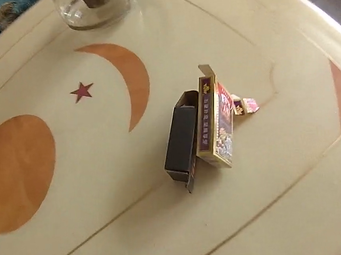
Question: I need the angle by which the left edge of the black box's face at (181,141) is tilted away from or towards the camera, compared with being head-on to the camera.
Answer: away by 18°

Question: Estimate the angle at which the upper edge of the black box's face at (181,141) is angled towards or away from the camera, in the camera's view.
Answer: away by 18°

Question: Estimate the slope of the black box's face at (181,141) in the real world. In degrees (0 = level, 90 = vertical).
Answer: 12°

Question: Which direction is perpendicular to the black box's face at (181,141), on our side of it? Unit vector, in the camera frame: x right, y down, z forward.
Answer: (-0.33, -0.34, -0.88)

